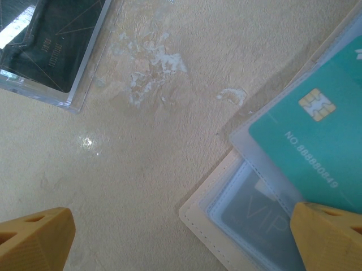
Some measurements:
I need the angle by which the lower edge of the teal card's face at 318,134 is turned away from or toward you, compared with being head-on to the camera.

toward by 5°

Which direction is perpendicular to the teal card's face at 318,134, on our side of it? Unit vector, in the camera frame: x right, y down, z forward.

(-0.48, -0.09, -0.87)

